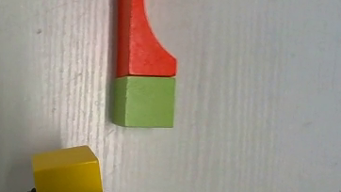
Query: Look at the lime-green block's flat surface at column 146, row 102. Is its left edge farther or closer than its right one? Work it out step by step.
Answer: Normal (right, down, forward): [0.37, -0.01, -0.93]
Result: closer
